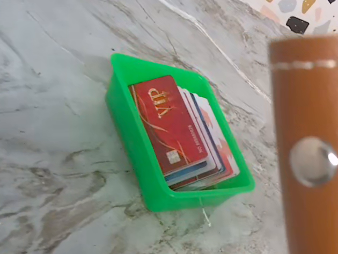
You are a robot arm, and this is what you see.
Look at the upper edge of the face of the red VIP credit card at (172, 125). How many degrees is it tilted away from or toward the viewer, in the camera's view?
31 degrees away from the viewer
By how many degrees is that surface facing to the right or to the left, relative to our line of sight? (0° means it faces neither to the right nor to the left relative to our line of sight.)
9 degrees to the left
